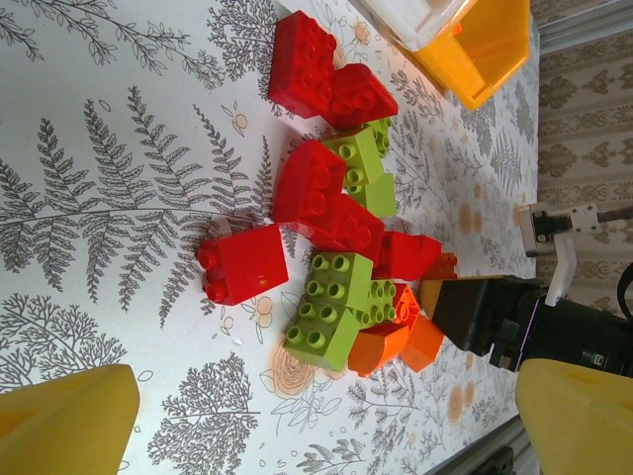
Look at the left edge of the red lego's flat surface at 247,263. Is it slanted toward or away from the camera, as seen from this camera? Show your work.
Normal (right, down, forward): x=0.74, y=-0.03, z=-0.67
Result: Toward.

